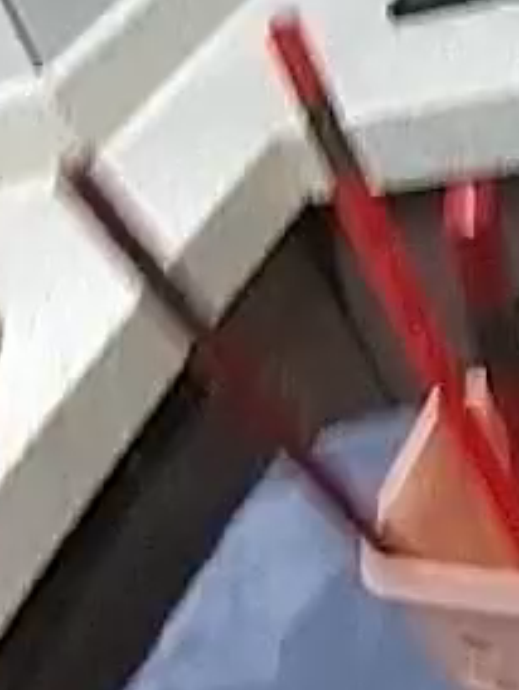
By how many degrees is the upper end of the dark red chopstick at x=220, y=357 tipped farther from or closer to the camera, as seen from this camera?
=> closer to the camera by 26 degrees
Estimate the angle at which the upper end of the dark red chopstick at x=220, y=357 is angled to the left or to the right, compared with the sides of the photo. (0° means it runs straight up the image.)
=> to the left by 39 degrees
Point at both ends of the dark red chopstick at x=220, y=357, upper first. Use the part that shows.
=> x=65, y=157 and x=382, y=551
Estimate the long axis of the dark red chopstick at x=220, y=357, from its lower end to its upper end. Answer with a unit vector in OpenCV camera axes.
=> (-0.57, -0.70, -0.44)
